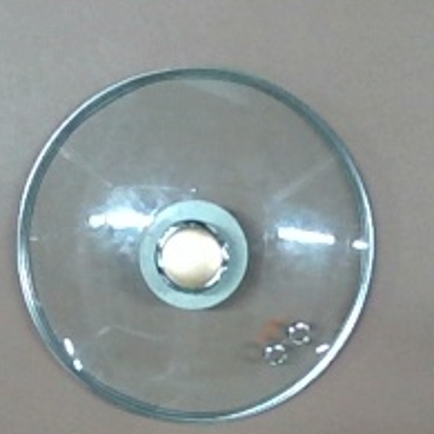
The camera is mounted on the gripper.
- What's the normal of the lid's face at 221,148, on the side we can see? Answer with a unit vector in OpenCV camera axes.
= [-0.01, 0.01, -1.00]
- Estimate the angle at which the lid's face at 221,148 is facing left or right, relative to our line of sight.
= 1° left.
